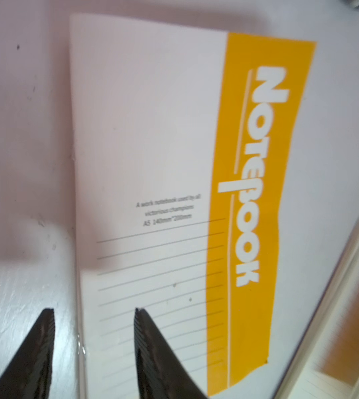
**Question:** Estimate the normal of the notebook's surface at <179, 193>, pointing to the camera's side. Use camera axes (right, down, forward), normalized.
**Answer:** x=0.55, y=0.19, z=-0.81

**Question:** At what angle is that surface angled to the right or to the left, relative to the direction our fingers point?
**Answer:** 13° right

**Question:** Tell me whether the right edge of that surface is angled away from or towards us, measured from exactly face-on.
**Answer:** away

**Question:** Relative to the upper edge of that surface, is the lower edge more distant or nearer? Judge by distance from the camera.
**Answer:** more distant

